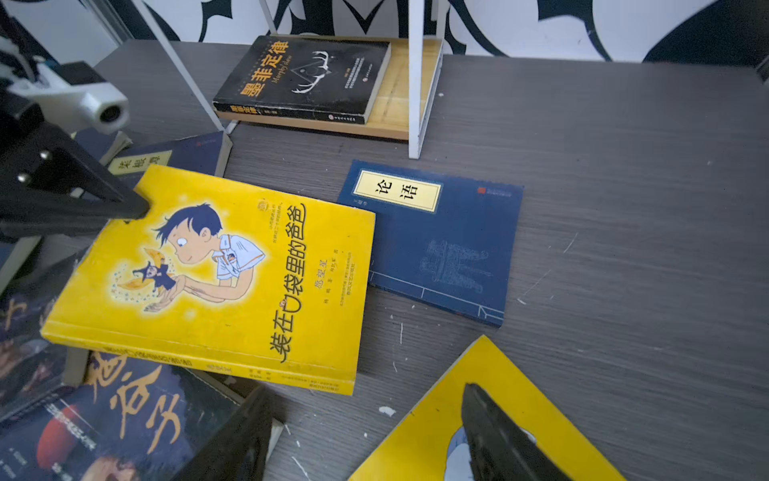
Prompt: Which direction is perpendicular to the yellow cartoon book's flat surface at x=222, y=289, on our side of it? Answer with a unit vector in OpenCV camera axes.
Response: x=0.19, y=-0.48, z=-0.85

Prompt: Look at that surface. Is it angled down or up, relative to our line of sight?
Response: up

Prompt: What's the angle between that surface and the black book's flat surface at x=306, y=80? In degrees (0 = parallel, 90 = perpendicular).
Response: 15°

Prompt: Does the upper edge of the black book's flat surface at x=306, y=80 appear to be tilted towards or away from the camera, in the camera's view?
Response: away

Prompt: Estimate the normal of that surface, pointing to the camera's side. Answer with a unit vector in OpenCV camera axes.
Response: x=-0.06, y=-0.48, z=-0.87

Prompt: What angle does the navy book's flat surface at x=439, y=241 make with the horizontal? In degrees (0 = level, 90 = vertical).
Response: 7°

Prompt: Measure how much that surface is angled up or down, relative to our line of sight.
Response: up by 26°

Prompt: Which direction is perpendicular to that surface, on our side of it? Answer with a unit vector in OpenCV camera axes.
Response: x=-0.11, y=-0.44, z=-0.89

